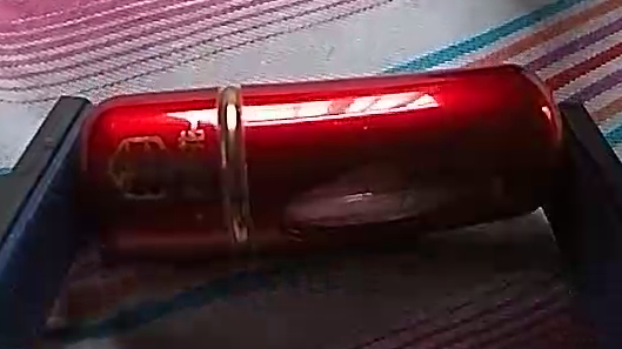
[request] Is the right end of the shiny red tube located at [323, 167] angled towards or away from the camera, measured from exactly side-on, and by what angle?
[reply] 4 deg away from the camera
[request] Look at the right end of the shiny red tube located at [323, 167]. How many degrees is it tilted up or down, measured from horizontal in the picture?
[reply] 6 deg up
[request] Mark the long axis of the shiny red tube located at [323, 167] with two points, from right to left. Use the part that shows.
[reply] [560, 133] and [83, 183]
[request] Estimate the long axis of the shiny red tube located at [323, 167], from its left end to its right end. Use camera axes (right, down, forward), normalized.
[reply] [0.99, -0.10, 0.05]
